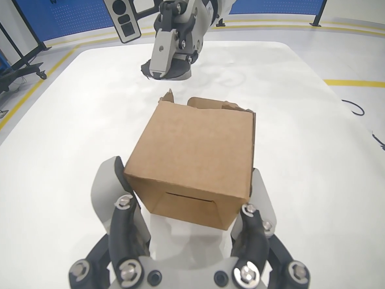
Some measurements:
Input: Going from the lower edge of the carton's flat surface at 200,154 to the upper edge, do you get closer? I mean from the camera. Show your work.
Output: Normal (right, down, forward): [-0.01, -0.69, -0.73]
Result: No.
